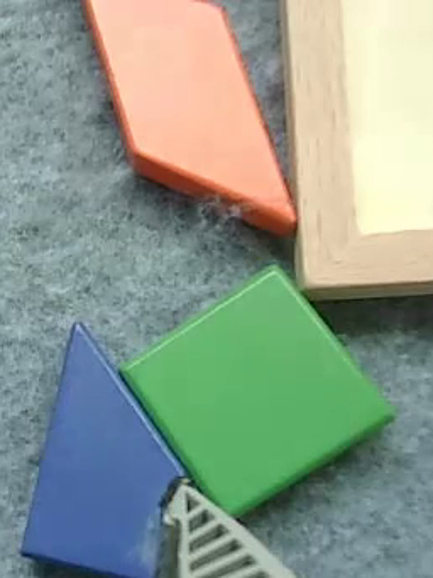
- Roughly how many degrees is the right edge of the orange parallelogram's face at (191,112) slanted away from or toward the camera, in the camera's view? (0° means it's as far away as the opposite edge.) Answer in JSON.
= {"direction": "away", "degrees": 1}
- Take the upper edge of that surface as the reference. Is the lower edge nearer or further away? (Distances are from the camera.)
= nearer
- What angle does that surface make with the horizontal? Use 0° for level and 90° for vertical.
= 3°
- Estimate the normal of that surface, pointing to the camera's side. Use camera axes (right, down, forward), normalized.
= x=0.07, y=-0.32, z=-0.95
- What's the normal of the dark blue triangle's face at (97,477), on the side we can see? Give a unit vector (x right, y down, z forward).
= x=0.00, y=-0.30, z=-0.95
